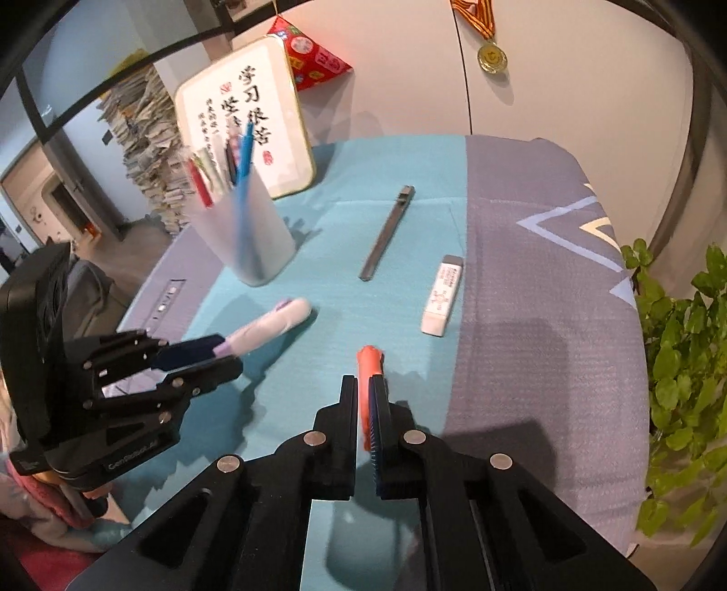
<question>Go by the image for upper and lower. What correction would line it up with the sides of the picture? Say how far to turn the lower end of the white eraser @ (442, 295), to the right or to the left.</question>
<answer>turn it 17° right</answer>
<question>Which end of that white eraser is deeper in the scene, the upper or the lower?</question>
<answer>upper</answer>
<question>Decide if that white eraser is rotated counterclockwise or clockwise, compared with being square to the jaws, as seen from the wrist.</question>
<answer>CW</answer>
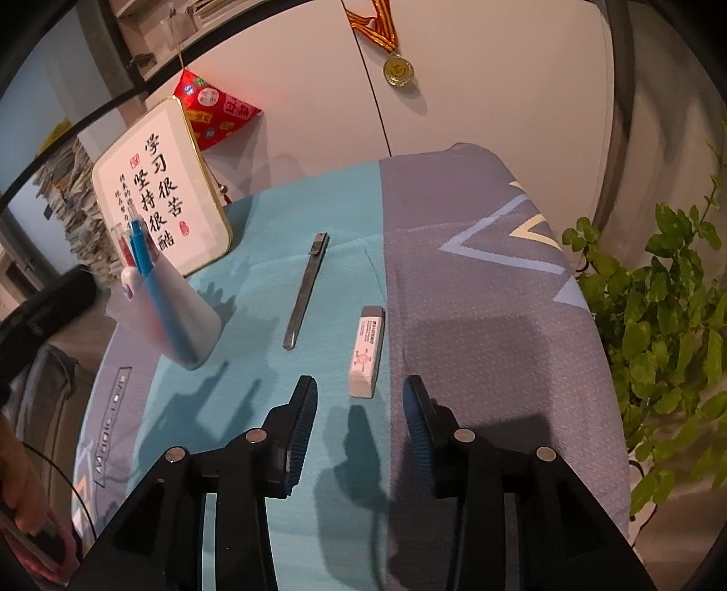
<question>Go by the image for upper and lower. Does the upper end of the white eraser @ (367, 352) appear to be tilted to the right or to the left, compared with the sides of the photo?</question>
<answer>right</answer>
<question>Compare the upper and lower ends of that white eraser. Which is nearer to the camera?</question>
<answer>lower</answer>
